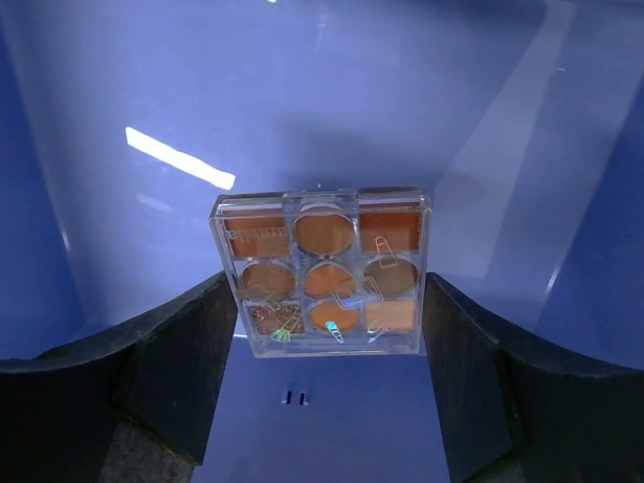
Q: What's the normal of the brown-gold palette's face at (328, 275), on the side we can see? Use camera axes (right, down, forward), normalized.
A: x=-0.06, y=0.59, z=-0.81
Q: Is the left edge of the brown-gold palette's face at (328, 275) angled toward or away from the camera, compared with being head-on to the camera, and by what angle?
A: 3° away
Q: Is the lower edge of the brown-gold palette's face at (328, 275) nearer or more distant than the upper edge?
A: more distant
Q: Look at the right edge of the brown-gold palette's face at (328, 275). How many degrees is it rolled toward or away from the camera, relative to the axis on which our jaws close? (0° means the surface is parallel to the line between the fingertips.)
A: 0°
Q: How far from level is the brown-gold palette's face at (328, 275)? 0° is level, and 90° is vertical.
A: 5°
